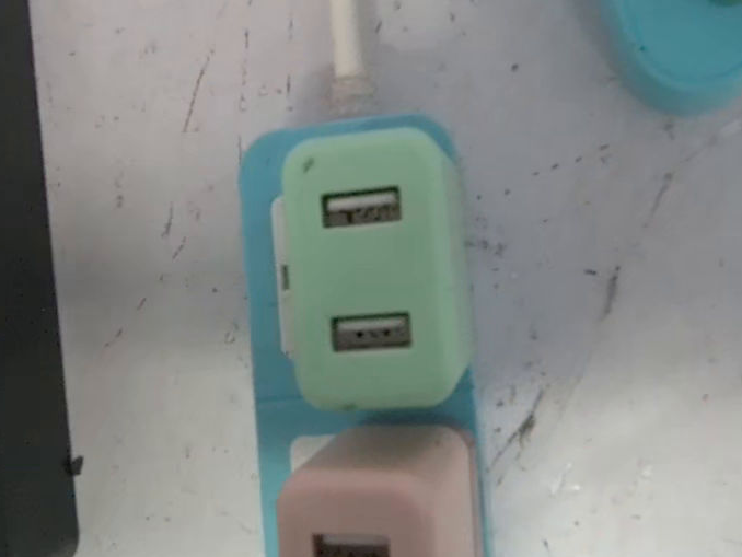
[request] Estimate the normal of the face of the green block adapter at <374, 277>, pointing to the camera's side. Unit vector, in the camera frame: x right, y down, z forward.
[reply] x=-0.18, y=0.03, z=-0.98
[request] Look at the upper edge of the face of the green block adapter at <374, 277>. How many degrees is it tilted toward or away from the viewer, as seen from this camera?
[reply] 2 degrees toward.
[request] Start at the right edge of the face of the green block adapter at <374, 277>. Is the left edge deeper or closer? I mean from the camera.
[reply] Deeper.
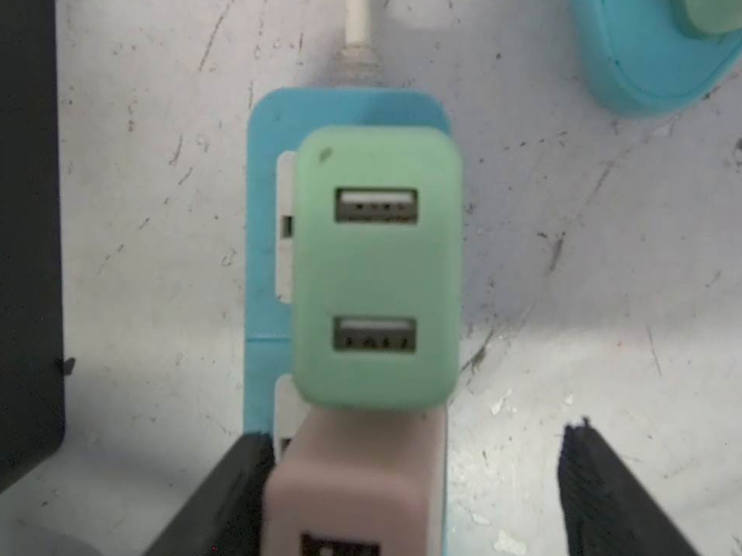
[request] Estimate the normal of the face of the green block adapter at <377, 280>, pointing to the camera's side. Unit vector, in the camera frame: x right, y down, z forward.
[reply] x=-0.11, y=0.21, z=-0.97
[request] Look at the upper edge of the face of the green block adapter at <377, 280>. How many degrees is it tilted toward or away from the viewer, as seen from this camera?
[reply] 13 degrees toward.
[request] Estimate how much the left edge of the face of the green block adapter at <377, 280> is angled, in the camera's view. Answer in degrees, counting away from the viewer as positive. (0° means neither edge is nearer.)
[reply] 6
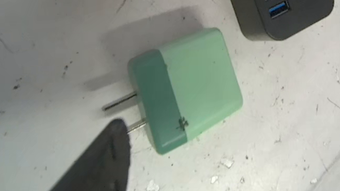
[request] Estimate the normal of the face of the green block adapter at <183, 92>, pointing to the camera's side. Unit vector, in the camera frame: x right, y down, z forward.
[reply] x=0.20, y=0.14, z=-0.97
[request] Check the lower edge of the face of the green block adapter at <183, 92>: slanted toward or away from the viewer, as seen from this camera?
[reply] Away.
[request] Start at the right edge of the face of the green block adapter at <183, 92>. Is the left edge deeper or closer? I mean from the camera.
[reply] Closer.
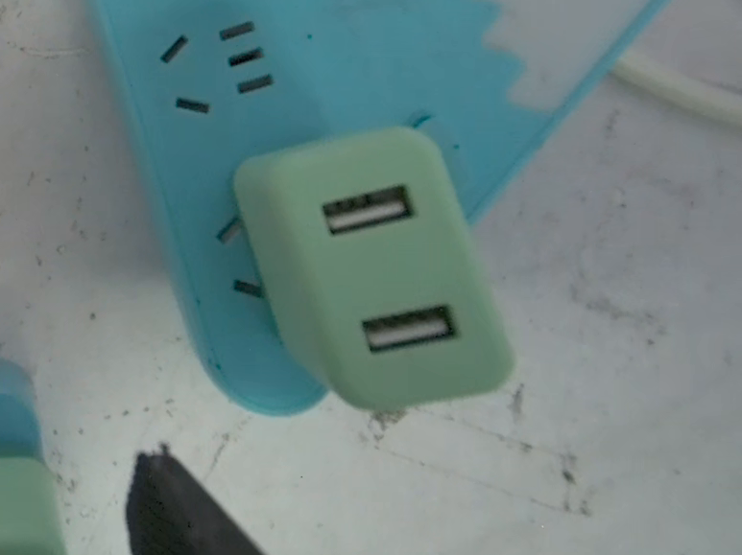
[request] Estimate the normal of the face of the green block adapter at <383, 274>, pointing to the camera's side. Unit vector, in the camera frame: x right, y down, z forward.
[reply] x=0.30, y=0.11, z=-0.95
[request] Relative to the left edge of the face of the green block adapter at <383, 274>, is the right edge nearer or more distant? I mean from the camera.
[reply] More distant.
